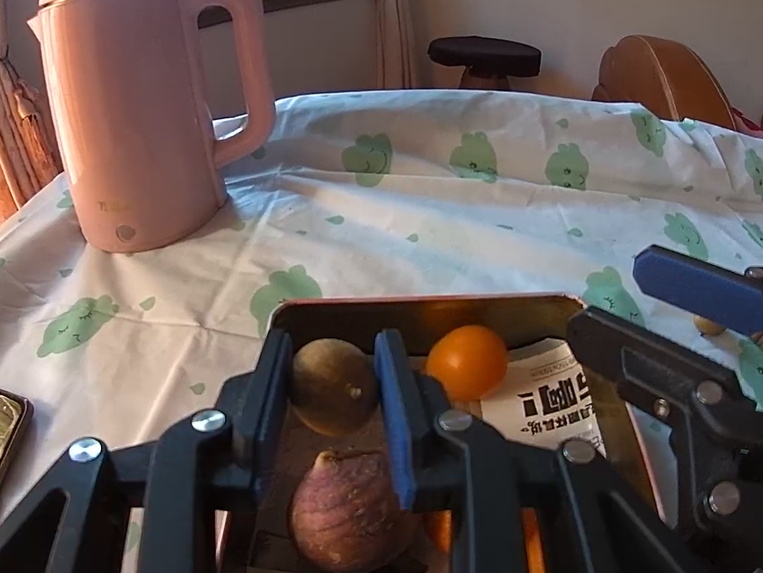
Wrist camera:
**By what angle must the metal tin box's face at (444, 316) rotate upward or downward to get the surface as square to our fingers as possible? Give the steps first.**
Normal (right, down, forward): [0.01, 0.70, -0.71]
Fingers: [-0.12, -0.37, 0.92]
Result: Turn it up by 23 degrees.

